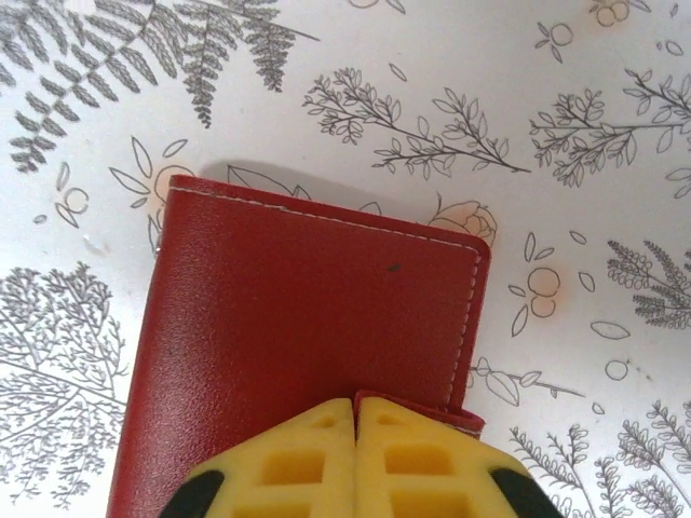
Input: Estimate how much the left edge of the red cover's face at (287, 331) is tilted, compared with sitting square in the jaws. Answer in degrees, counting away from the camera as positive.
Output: -3
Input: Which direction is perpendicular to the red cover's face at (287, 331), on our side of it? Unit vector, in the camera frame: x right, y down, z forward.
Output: [0.04, 0.03, -1.00]
